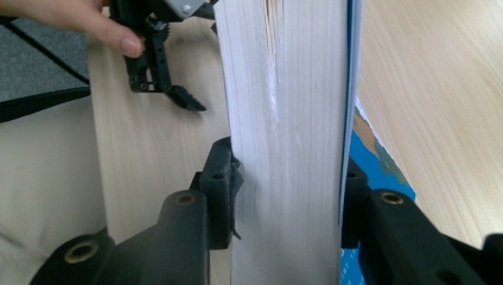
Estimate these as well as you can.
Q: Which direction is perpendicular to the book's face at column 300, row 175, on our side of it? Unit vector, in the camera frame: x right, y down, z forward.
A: [-0.30, 0.08, -0.95]
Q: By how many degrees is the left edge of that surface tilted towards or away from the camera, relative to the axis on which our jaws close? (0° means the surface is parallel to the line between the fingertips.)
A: 18 deg away from the camera.
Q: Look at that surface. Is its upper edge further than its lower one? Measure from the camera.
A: No.
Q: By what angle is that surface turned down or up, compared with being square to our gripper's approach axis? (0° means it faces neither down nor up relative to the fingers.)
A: 13 deg up.
